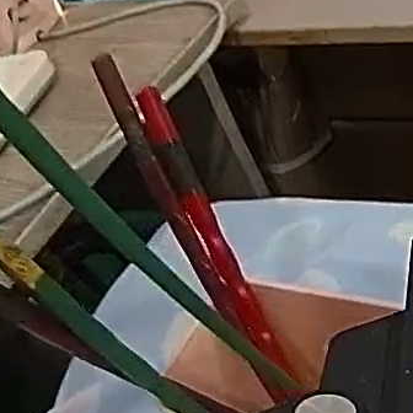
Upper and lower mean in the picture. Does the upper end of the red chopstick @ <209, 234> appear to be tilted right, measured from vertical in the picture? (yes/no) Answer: no
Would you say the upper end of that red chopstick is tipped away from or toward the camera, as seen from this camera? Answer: toward
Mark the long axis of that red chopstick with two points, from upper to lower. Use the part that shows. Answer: <143, 88> and <282, 377>
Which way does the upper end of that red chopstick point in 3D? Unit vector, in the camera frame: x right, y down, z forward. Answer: (-0.42, -0.90, -0.12)
